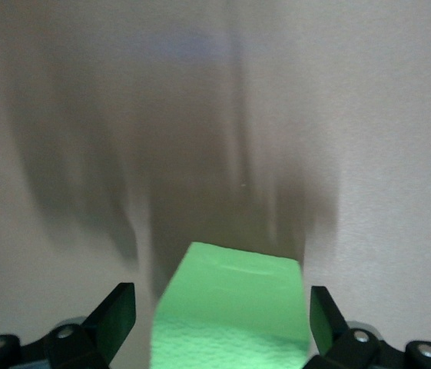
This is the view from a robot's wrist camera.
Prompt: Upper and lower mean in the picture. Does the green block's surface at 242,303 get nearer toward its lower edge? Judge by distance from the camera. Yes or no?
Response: yes

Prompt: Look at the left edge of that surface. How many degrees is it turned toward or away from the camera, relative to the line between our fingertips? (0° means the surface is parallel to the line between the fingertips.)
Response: 9° toward

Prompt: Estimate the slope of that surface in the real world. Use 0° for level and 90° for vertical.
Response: 88°

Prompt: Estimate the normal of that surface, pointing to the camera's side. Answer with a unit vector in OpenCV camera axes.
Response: (0.11, -0.95, -0.30)

